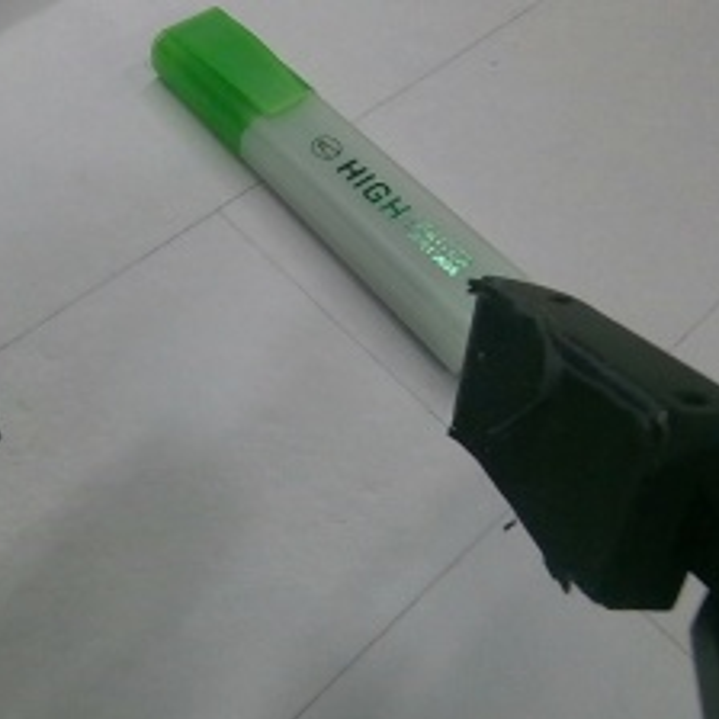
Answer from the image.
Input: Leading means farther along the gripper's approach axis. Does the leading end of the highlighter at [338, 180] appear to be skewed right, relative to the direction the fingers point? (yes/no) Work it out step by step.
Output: Ends: left [169, 23]; right [501, 335]
Axis, right to left (right, down, forward): x=-0.66, y=-0.72, z=0.22
Fingers: x=-0.24, y=-0.27, z=0.93
Result: no
